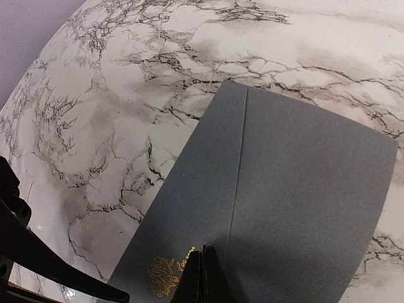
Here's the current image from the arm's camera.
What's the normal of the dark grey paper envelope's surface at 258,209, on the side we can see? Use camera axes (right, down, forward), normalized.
(-0.37, -0.36, -0.85)

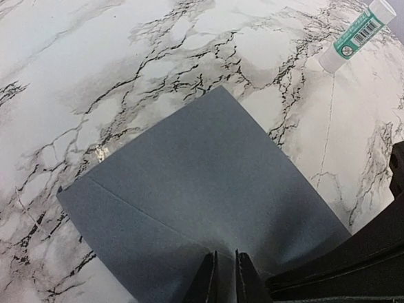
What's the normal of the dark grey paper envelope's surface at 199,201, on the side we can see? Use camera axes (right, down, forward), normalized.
(0.23, -0.35, -0.91)

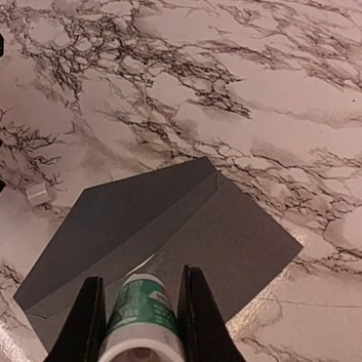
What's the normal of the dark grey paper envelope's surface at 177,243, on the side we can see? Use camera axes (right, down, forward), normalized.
(-0.06, -0.49, -0.87)

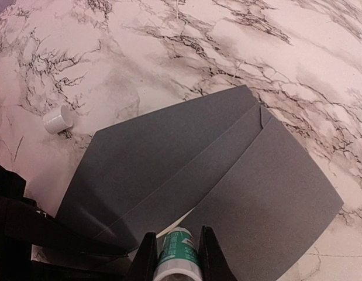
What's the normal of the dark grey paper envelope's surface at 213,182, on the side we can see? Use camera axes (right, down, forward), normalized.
(-0.08, -0.28, -0.96)

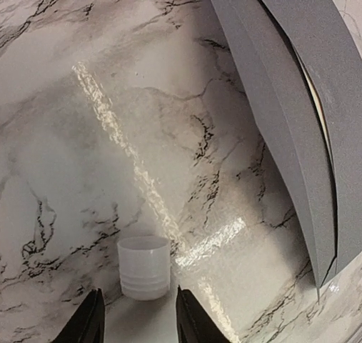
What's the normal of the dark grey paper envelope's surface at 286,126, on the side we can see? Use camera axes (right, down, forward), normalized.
(0.24, 0.01, -0.97)

